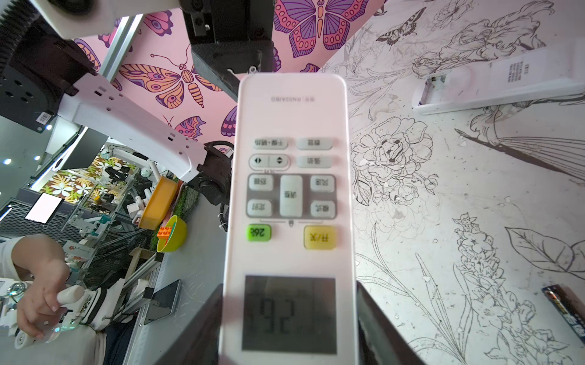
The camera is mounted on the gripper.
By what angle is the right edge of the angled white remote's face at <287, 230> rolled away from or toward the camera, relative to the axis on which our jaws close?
Toward by 1°
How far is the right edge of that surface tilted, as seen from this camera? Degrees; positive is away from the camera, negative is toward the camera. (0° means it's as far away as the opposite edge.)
0
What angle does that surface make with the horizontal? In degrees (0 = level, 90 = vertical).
46°
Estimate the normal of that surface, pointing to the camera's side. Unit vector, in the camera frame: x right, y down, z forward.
[0.02, -0.25, -0.97]
